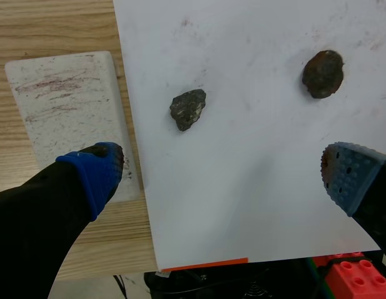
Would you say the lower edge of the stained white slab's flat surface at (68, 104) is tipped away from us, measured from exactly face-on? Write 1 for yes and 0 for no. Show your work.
Normal (right, down, forward): [0.00, 0.32, -0.95]
Result: 1
